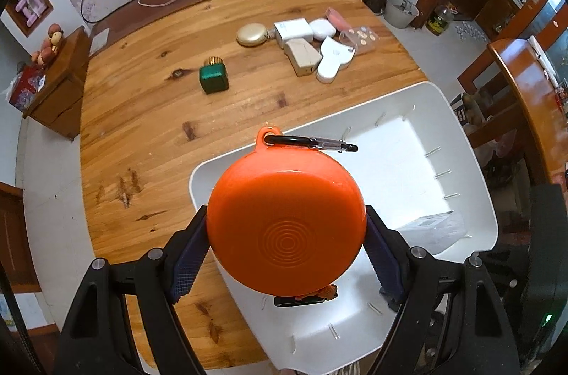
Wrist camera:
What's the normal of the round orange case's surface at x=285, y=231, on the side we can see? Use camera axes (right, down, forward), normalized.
(0.02, 0.28, -0.96)
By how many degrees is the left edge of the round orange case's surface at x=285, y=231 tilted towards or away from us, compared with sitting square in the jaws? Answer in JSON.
{"direction": "towards", "degrees": 1}
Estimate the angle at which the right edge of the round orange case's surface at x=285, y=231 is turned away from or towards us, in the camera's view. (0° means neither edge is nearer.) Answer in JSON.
{"direction": "away", "degrees": 2}
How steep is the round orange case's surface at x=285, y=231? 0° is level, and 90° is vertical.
24°
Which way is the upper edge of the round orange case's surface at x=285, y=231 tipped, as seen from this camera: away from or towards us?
Towards
